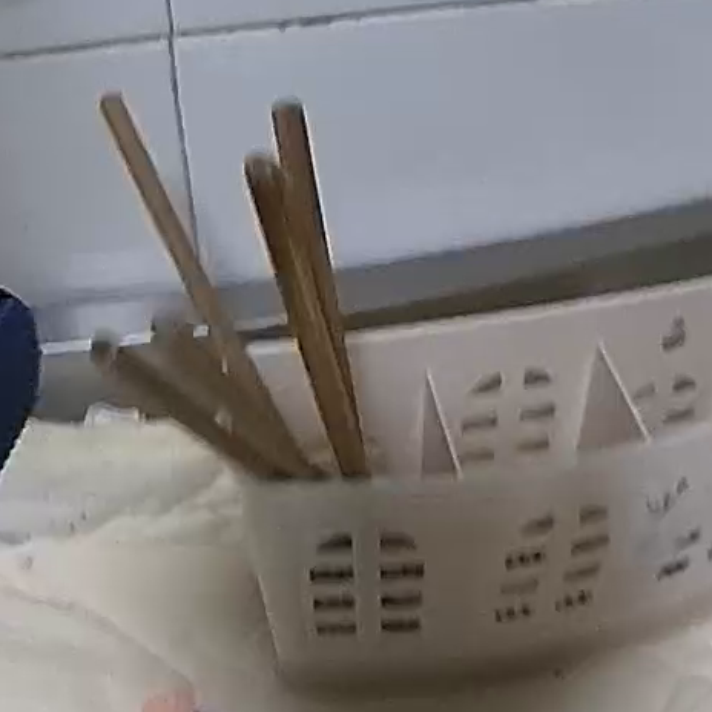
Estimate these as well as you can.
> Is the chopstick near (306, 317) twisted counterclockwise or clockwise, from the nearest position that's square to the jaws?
Counterclockwise
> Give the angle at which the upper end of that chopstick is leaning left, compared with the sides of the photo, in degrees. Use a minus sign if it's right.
17
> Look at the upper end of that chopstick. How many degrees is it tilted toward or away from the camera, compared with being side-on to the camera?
46° toward the camera
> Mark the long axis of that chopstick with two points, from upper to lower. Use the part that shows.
(257, 153) and (358, 479)
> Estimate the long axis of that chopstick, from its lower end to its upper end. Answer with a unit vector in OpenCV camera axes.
[-0.18, -0.66, -0.73]
